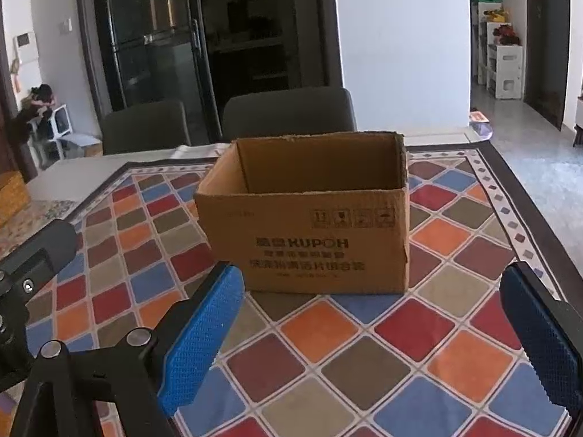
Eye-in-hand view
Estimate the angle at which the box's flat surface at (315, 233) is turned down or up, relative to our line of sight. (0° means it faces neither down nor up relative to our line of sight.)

40° down

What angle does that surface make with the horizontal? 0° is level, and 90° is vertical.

87°

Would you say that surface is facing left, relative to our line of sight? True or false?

True

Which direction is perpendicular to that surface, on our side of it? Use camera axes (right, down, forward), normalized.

(-0.23, 0.61, -0.76)

